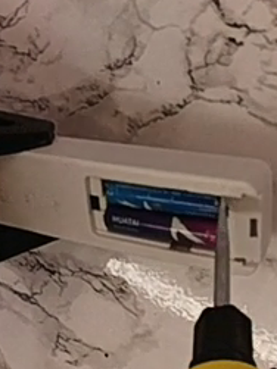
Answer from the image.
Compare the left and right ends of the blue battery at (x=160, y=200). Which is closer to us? the right end
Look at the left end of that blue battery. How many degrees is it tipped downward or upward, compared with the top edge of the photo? upward by 8 degrees
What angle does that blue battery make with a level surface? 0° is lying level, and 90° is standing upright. 8 degrees
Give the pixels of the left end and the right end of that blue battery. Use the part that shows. (x=102, y=192) and (x=218, y=208)
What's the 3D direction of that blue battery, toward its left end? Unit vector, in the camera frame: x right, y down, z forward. x=-0.91, y=-0.12, z=0.40
